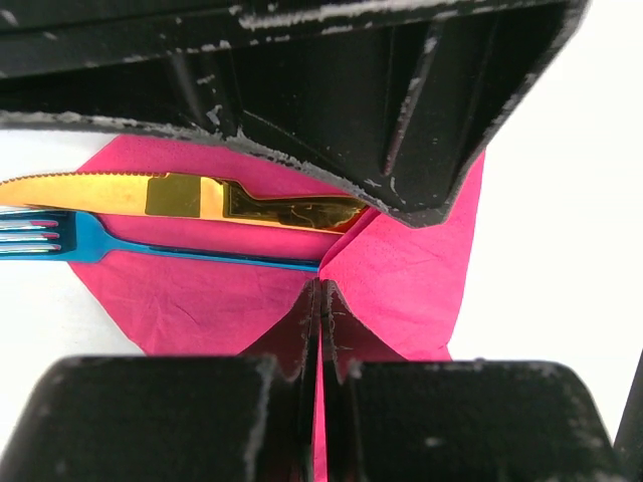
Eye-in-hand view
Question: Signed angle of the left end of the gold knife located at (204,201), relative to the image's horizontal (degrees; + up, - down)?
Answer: 6

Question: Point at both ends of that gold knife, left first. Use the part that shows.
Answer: (0,182) and (364,217)

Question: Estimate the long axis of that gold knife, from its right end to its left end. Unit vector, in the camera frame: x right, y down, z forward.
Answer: (-1.00, -0.10, -0.01)

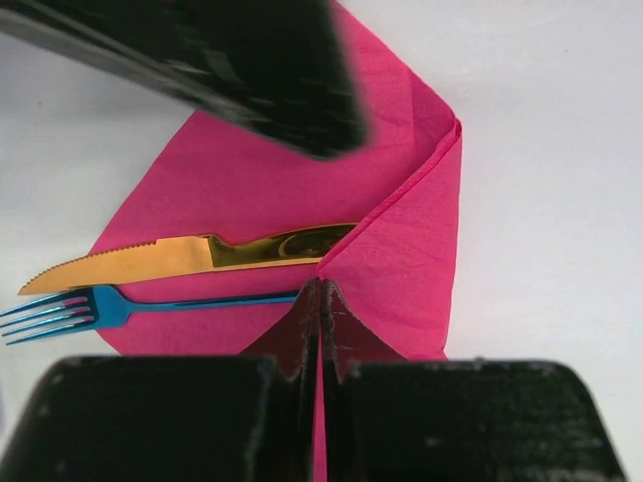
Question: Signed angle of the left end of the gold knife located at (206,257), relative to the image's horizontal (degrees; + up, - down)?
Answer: -6

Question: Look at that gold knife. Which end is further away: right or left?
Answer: the left end

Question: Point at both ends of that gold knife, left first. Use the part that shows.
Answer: (17,278) and (357,241)

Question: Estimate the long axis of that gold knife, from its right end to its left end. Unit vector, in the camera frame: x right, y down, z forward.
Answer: (-0.98, 0.11, 0.16)

